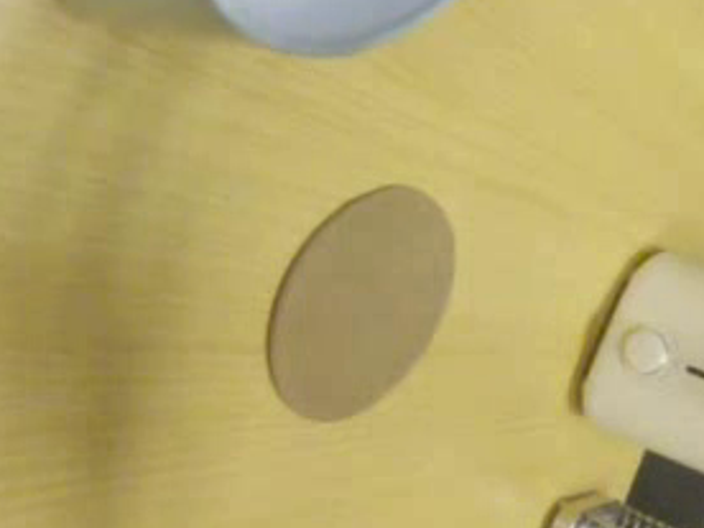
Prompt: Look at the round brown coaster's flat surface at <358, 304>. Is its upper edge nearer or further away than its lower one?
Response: Nearer.

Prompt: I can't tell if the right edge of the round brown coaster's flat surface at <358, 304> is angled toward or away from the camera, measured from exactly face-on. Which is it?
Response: Away from the camera.

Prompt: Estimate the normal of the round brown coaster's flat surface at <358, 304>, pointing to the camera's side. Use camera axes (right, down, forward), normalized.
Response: x=0.67, y=0.36, z=-0.65

